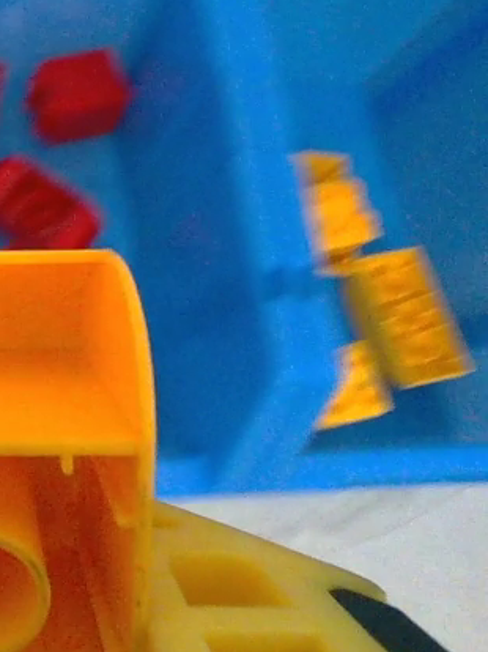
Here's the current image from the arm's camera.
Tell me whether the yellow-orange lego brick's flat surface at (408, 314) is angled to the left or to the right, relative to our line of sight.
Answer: right
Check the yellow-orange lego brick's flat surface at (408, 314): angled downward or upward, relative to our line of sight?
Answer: up
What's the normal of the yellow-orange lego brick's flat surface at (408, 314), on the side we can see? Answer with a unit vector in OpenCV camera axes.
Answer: [0.39, -0.25, -0.89]
